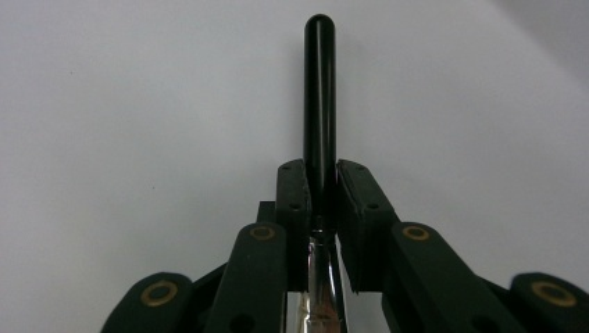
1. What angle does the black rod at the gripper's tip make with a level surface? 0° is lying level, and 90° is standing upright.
8°
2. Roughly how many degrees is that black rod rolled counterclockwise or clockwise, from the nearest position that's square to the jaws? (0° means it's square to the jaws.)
counterclockwise by 1°
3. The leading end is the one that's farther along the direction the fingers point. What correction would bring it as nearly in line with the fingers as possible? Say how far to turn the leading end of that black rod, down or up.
turn it down by 72°
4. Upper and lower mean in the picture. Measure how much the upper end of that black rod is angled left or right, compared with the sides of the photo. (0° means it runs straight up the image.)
left by 1°
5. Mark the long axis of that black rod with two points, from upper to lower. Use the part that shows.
(318, 14) and (320, 228)
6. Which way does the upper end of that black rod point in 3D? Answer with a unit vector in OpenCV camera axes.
[-0.01, -1.00, 0.00]
